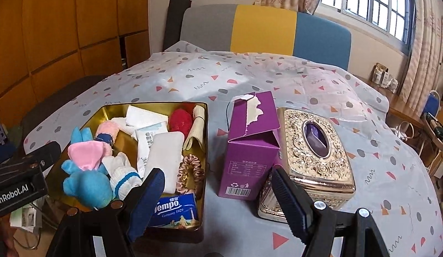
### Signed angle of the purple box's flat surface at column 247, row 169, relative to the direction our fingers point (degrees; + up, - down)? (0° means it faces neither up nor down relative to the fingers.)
-19

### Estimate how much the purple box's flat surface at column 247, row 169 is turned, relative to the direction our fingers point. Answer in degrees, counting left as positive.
7

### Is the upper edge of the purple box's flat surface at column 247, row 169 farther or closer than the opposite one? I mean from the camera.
Closer.

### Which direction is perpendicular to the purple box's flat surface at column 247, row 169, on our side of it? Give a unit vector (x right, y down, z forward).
(-0.10, 0.59, -0.81)

